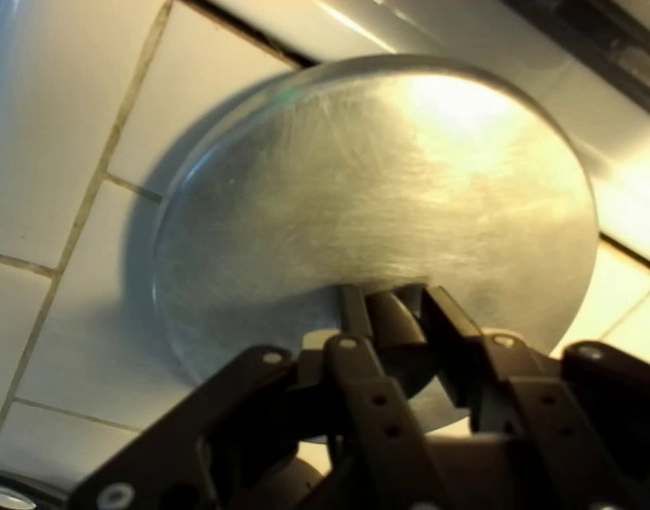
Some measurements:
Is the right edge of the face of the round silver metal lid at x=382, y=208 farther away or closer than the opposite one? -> farther away
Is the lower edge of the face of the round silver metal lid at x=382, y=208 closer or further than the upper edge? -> further
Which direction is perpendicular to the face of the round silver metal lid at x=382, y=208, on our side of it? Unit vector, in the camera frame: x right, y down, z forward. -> (0.15, 0.51, -0.85)
